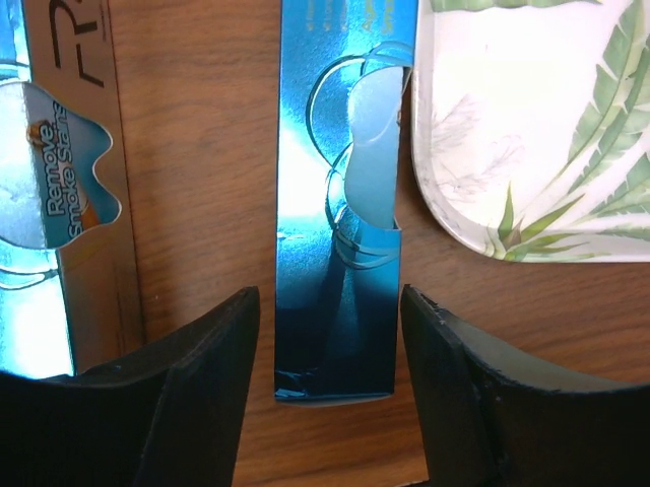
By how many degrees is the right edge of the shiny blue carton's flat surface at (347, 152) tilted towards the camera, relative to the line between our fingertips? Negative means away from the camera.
-3
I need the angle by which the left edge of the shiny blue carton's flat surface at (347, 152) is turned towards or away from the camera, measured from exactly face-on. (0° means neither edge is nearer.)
Towards by 5°.
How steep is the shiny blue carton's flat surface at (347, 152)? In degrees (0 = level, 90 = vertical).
3°.
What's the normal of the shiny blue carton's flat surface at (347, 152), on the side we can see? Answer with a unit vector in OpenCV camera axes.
x=0.04, y=0.12, z=-0.99
